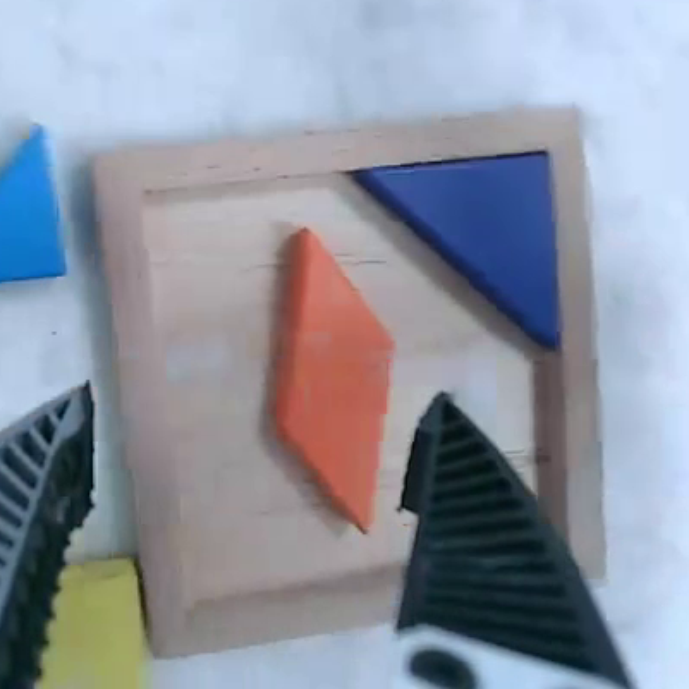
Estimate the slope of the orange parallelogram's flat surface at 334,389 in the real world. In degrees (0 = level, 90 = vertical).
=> 9°
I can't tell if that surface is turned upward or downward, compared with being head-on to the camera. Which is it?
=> downward
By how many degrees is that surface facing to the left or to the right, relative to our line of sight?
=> to the right by 30°
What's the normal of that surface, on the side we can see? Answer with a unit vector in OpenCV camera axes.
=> [0.51, 0.07, -0.86]
